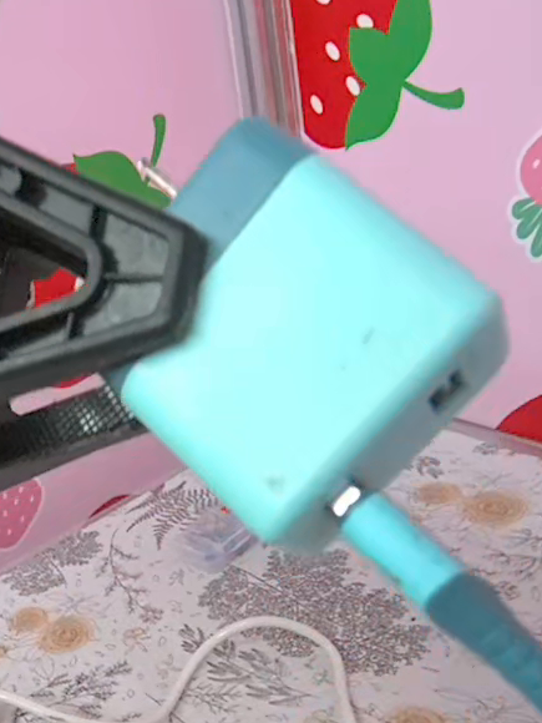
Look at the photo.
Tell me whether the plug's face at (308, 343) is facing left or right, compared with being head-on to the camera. Left
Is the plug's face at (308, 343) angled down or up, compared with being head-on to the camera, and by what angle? 16° up
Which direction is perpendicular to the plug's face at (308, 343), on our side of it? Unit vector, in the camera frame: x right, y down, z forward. x=-0.28, y=-0.25, z=-0.92
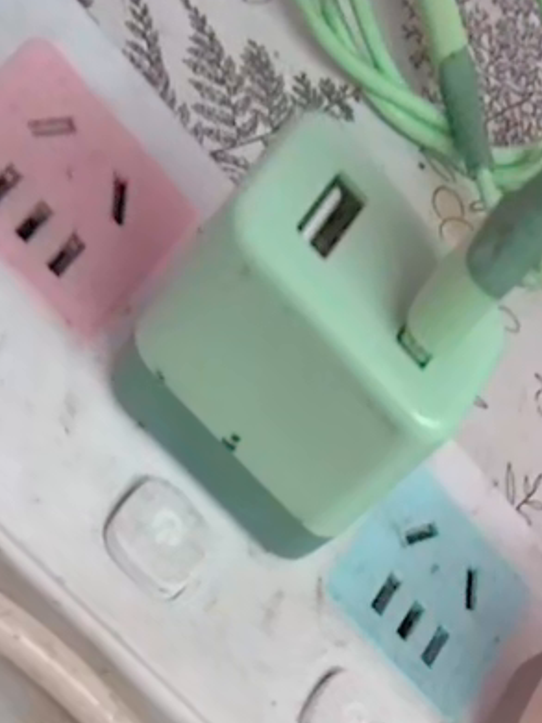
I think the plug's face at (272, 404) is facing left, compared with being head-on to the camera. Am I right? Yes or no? Yes
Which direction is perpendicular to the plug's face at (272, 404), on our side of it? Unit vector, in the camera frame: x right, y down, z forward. x=-0.49, y=0.59, z=-0.64
